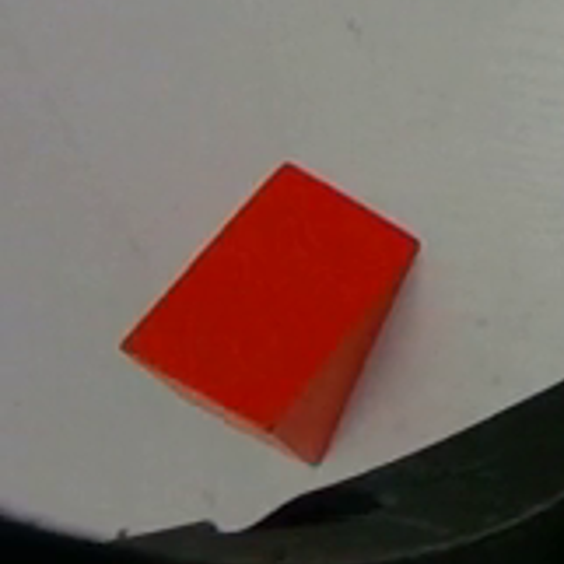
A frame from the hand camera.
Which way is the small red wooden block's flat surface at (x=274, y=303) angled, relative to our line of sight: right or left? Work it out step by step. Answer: Normal (right, down, forward): x=-0.19, y=-0.29, z=-0.94
Result: Left.
